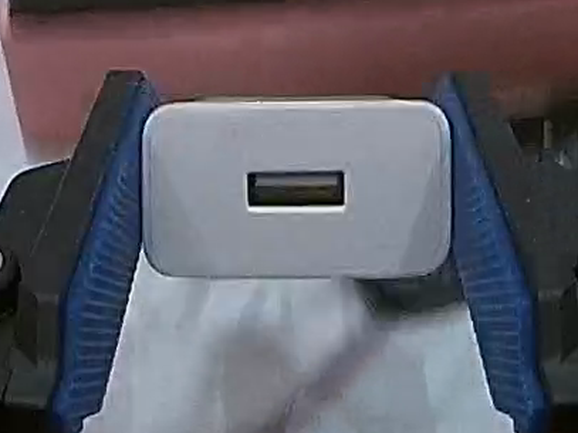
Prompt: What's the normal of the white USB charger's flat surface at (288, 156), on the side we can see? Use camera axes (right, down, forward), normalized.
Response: (-0.18, 0.20, -0.96)

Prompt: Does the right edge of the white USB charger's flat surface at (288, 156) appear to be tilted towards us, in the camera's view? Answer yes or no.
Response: Yes.

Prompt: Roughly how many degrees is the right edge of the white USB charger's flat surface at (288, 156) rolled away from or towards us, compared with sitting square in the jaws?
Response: Towards us by 11 degrees.

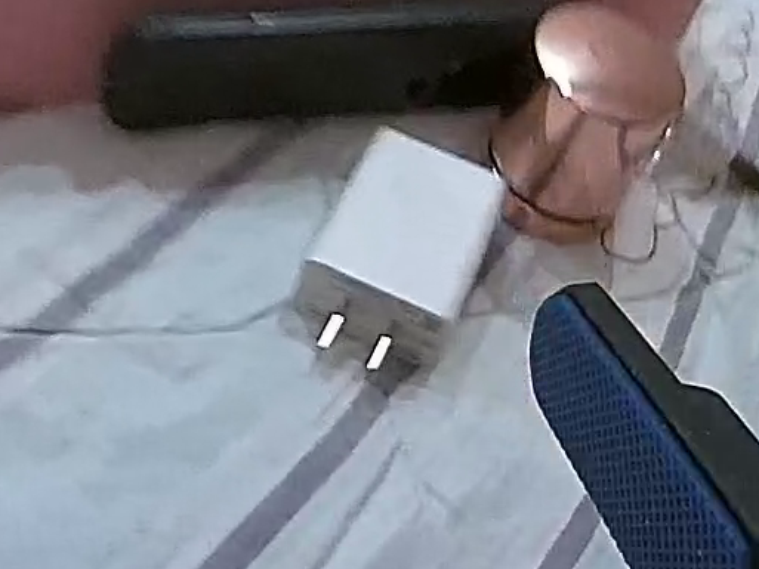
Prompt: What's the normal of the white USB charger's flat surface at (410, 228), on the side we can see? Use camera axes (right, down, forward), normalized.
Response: (0.24, -0.53, -0.81)

